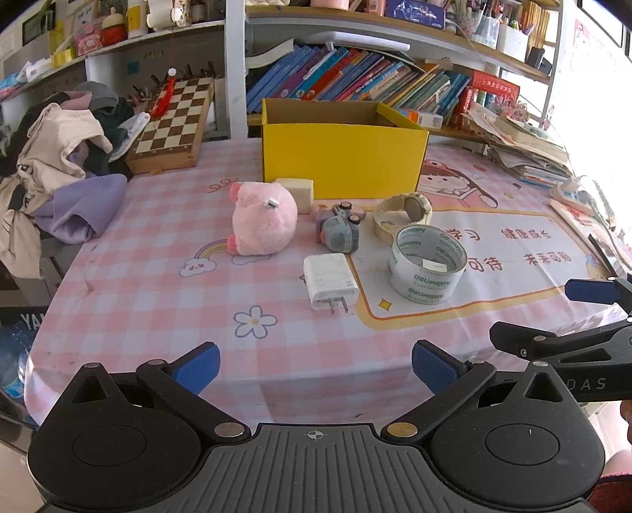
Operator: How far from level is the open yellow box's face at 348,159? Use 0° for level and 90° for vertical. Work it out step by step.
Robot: Normal (right, down, forward): x=0.16, y=0.65, z=-0.74
Up: x=0.05, y=-0.76, z=-0.65
Result: 90°.
